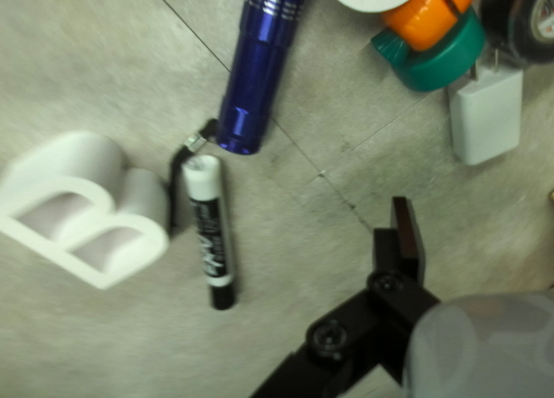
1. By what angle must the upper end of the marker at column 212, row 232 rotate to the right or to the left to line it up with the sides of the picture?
turn it 10 deg right
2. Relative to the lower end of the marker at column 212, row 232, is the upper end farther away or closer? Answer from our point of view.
closer
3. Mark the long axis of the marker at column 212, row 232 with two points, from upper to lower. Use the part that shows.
column 199, row 155 and column 226, row 309
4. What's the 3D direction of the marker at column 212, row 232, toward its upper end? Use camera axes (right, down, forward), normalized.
x=-0.03, y=-0.79, z=-0.61
